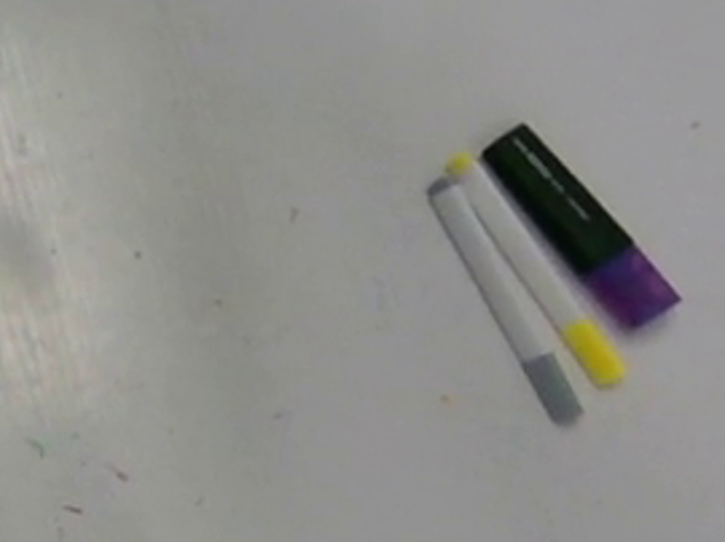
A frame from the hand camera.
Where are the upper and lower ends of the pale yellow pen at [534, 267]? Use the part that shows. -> [456, 157] and [616, 384]
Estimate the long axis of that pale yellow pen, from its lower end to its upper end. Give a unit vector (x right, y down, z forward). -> (-0.53, -0.85, 0.02)
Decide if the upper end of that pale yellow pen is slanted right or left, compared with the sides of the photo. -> left
